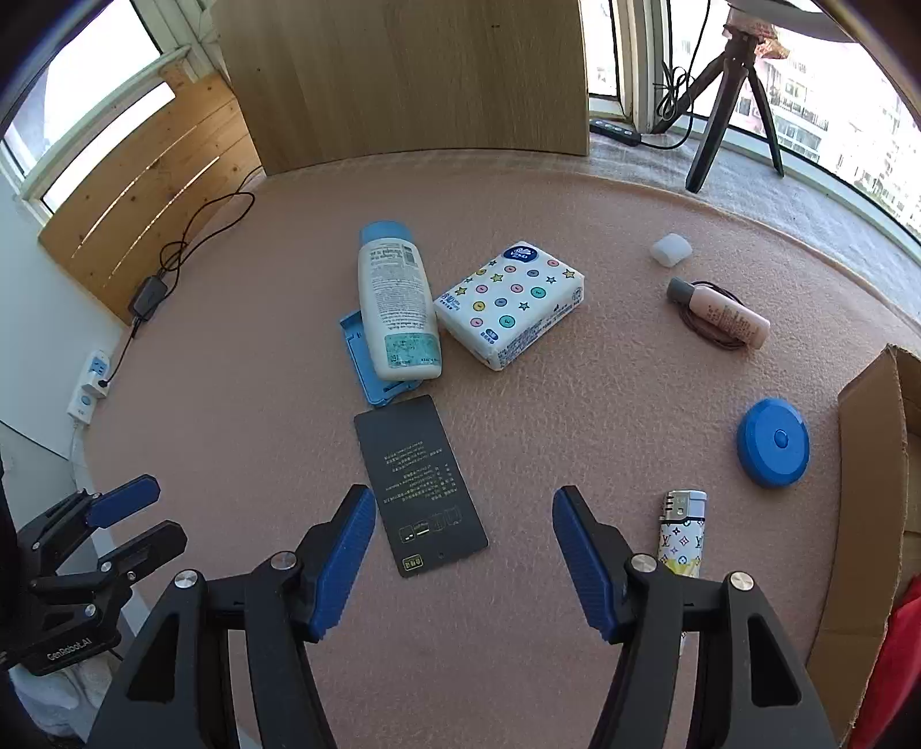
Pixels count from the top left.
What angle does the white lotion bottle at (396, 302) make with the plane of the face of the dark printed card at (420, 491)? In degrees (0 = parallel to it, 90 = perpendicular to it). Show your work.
Ends: upper (382, 221); lower (413, 383)
Axis, lower to upper (right, down, forward): (-0.24, -0.84, 0.48)
Other normal: (-0.25, -0.48, -0.84)
Result: 3 degrees.

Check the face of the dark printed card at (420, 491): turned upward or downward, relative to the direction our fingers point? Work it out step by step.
Normal (right, down, forward): (-0.25, -0.48, -0.84)
Fingers: (0.00, -0.19, 0.98)
Result: Up.

